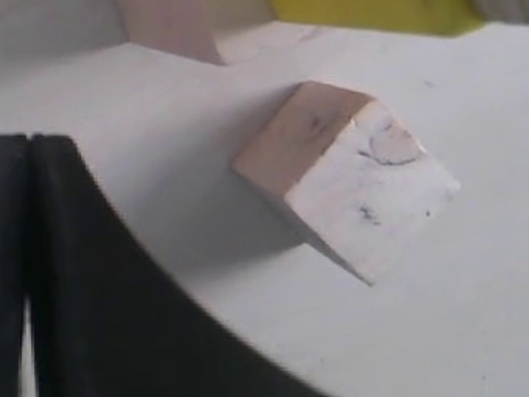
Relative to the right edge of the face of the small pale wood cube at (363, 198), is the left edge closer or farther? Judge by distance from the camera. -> Closer
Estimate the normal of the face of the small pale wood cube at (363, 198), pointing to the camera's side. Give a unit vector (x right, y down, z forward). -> x=0.42, y=0.25, z=-0.88
